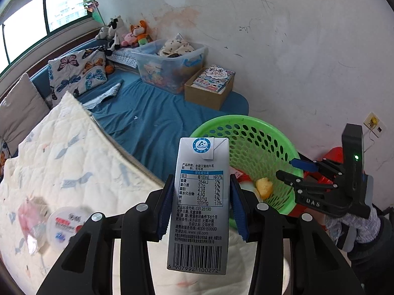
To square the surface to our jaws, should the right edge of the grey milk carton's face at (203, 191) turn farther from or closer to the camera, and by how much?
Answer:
turn it 3 degrees farther from the camera
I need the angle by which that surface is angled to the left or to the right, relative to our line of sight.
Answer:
1 degree to the left
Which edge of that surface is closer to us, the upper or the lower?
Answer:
the lower edge
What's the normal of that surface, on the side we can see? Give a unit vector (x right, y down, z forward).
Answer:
x=-0.05, y=-0.47, z=-0.88
